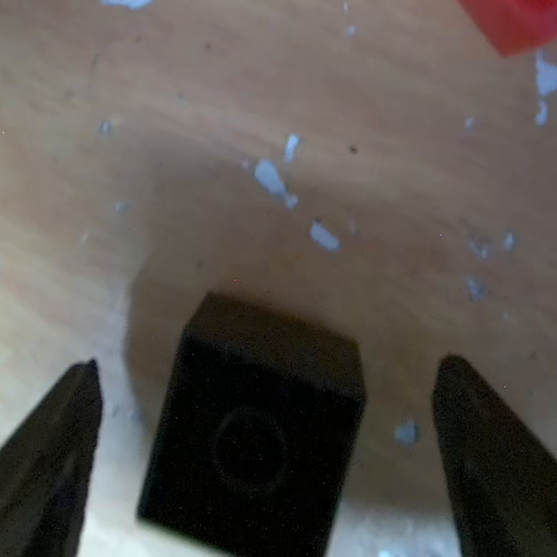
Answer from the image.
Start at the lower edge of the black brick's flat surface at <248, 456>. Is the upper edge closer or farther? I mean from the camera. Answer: Closer
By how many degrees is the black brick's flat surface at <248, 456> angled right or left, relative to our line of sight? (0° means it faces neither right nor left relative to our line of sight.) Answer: Left by 5°
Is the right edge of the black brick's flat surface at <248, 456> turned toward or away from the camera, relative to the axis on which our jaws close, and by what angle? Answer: Toward the camera by 4°
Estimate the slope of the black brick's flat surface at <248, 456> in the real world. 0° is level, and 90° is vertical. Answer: 3°
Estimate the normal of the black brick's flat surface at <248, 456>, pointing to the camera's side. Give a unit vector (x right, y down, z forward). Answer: [-0.02, 0.25, -0.97]
